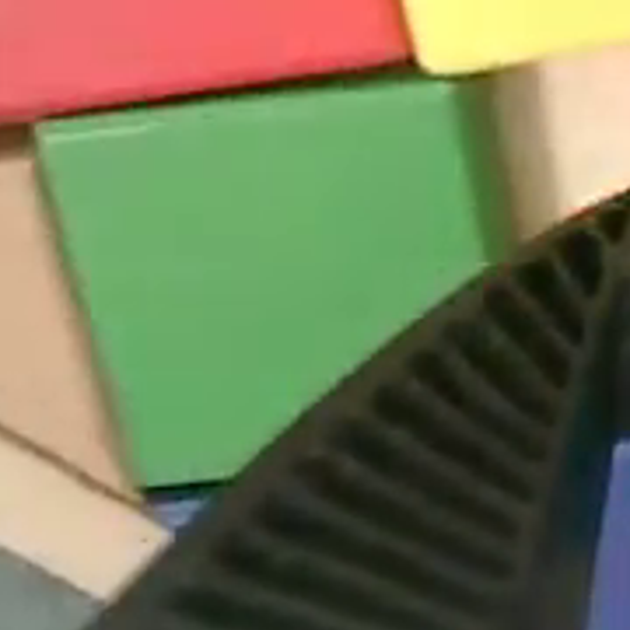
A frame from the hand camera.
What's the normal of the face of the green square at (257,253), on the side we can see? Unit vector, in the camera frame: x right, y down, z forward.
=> [-0.26, 0.52, -0.81]
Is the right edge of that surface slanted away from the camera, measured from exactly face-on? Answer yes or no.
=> no
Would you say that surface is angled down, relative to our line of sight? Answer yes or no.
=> yes
